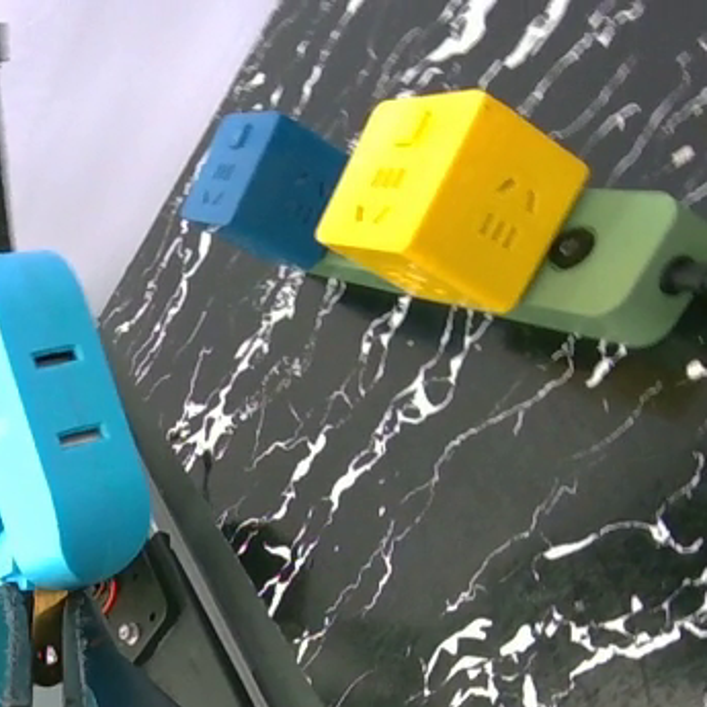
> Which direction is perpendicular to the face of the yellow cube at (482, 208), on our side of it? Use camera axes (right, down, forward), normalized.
(0.56, 0.22, -0.80)
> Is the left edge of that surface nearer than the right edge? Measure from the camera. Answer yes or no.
yes
